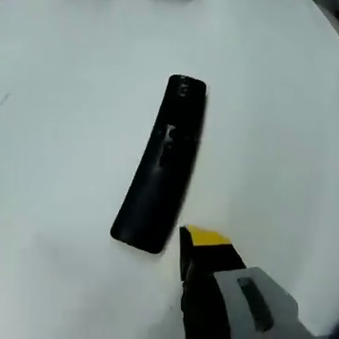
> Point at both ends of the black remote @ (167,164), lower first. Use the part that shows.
(133,246) and (190,77)
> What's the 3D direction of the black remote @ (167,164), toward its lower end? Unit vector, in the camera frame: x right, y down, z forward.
x=-0.30, y=0.90, z=-0.33
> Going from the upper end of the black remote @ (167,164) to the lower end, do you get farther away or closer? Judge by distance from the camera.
Closer.
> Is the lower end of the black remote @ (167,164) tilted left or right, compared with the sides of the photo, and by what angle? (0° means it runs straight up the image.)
19 deg left.
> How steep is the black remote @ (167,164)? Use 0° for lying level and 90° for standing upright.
1 deg.
